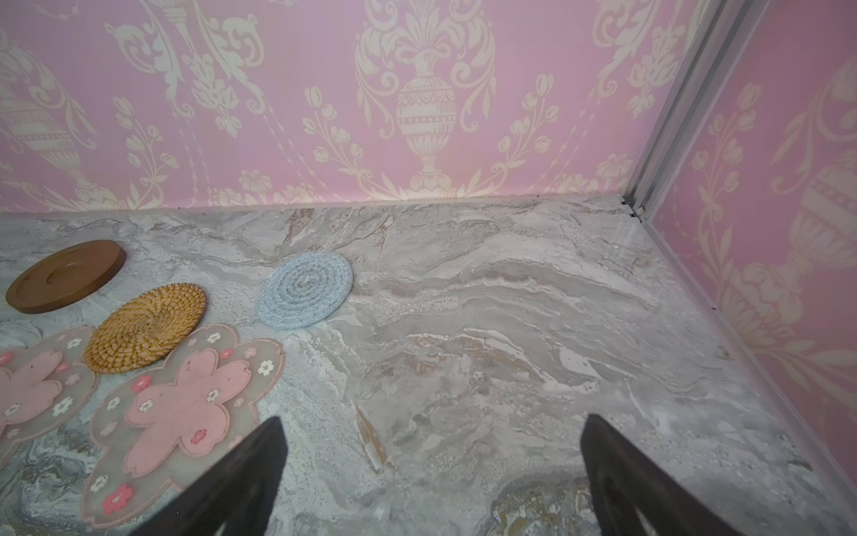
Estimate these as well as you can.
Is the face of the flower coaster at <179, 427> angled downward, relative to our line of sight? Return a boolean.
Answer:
False
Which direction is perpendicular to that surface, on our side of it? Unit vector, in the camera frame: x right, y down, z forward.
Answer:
[-0.05, -0.70, -0.71]
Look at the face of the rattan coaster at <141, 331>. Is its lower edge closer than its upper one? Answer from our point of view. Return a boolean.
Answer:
True
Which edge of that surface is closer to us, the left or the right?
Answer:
Right.
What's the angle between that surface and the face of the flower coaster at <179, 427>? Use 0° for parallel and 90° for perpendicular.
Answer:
2°.
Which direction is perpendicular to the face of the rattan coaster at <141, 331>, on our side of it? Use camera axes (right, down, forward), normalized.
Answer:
[-0.07, -0.72, -0.69]
